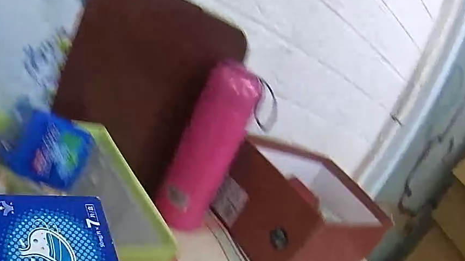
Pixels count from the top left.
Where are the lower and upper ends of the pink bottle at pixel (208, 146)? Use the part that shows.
(170, 226) and (242, 64)
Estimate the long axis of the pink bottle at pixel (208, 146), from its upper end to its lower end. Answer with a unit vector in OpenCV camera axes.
x=-0.41, y=0.88, z=0.22
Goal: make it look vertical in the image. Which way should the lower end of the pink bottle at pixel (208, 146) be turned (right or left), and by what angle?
Turn it 24° right
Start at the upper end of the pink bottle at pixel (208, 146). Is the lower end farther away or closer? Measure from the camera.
Farther away
